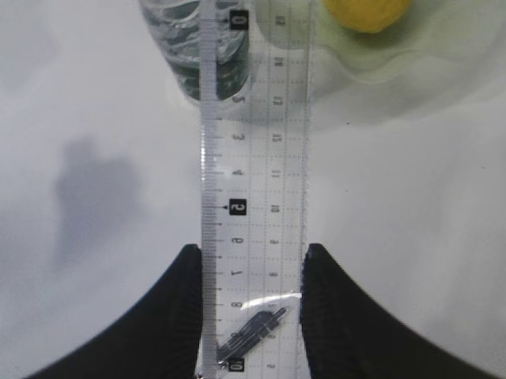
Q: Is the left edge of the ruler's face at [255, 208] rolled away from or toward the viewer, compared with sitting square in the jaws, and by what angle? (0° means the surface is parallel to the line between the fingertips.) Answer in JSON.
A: {"direction": "toward", "degrees": 4}
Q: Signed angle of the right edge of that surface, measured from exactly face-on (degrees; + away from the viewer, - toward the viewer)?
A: 6
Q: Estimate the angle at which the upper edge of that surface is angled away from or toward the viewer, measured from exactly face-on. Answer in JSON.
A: {"direction": "toward", "degrees": 14}
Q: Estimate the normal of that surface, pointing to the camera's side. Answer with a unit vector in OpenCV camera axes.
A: (0.10, 0.19, -0.98)
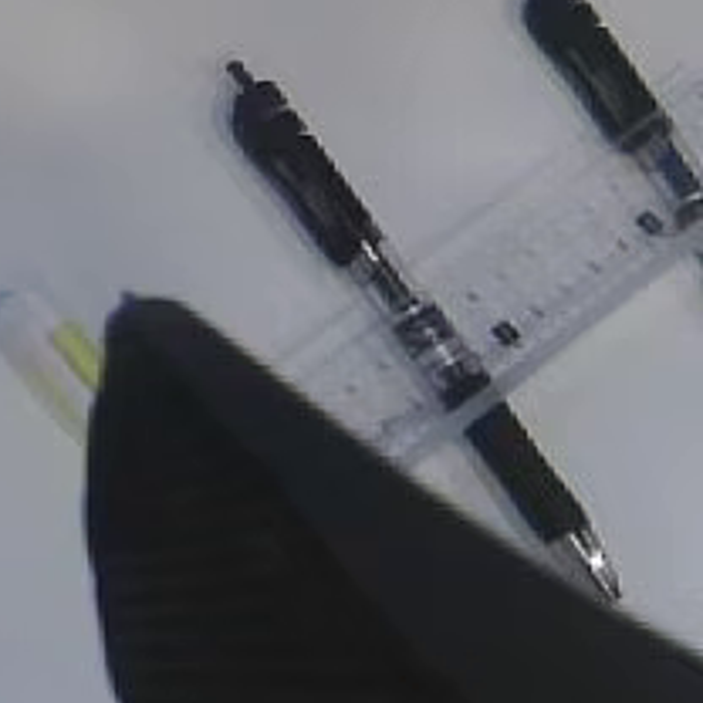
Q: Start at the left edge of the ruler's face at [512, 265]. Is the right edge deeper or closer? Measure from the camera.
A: deeper
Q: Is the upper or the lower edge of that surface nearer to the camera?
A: the lower edge
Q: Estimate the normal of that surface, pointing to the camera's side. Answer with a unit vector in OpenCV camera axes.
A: (0.20, -0.43, -0.88)
